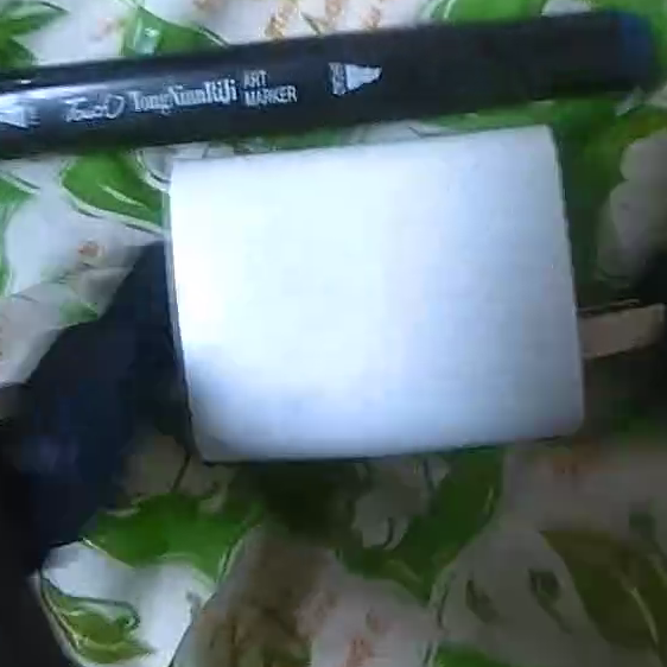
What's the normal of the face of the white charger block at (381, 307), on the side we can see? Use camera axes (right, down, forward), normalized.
(-0.12, 0.15, -0.98)
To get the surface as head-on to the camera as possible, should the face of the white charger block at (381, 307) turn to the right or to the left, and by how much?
Turn it right by 3 degrees
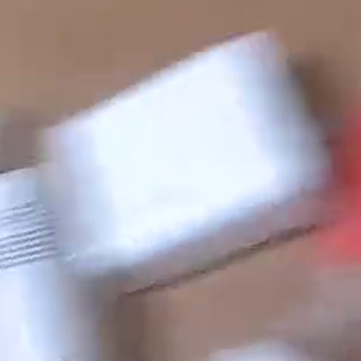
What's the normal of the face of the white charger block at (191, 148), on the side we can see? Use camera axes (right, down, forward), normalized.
(-0.36, -0.37, -0.86)
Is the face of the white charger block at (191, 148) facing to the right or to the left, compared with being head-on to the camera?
Left
